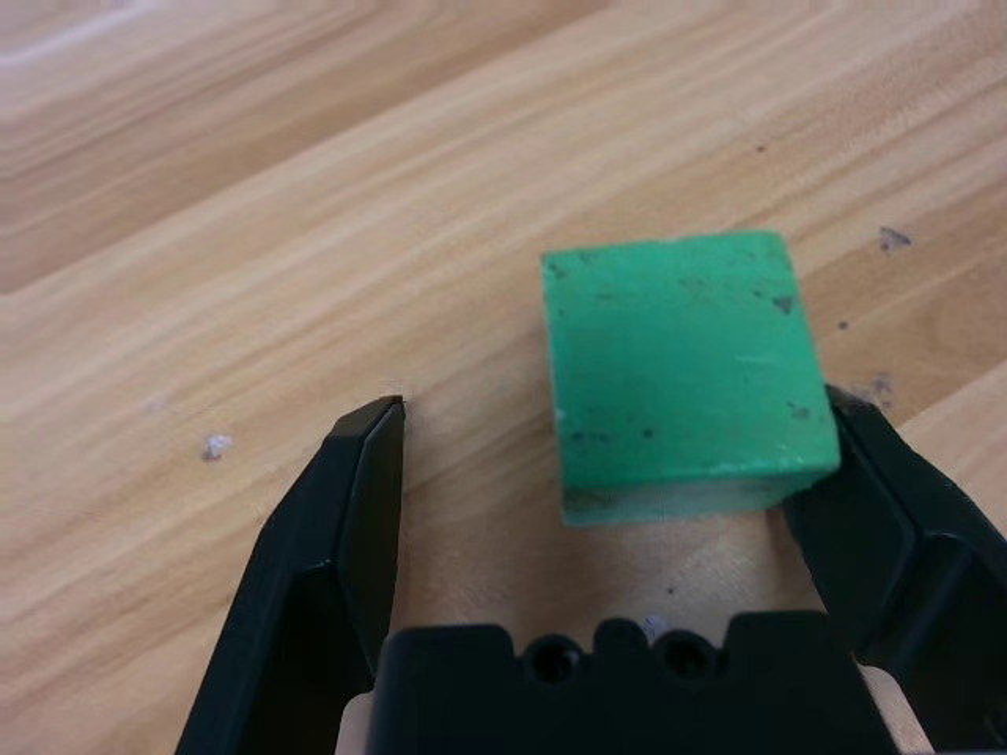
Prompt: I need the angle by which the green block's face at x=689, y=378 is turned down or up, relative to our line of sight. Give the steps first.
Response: Normal (right, down, forward): [-0.10, -0.36, -0.93]
Result: up by 21 deg

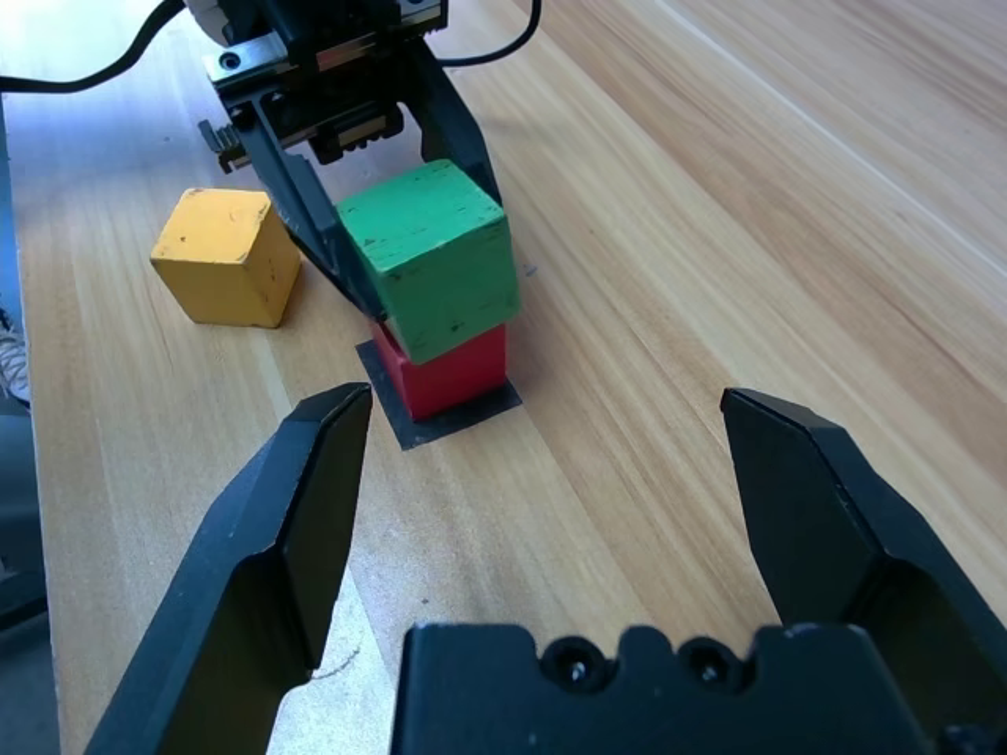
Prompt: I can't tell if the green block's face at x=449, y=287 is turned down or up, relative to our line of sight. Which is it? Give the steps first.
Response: Normal (right, down, forward): [0.49, 0.66, -0.58]
Result: down

